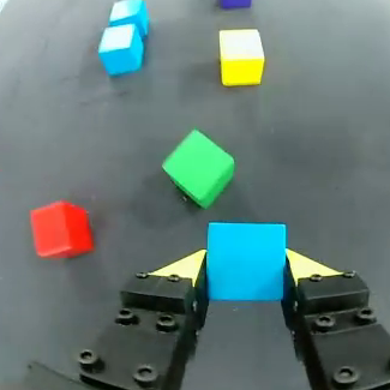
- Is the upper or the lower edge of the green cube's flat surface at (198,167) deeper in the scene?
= The upper edge
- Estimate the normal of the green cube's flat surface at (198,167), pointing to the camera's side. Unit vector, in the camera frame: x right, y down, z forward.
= x=-0.12, y=-0.20, z=-0.97
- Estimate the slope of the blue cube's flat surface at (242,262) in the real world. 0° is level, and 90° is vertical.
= 3°
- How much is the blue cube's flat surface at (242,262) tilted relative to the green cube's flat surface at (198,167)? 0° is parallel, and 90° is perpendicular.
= 4°
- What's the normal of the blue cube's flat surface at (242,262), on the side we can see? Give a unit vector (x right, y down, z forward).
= x=-0.18, y=-0.24, z=-0.96
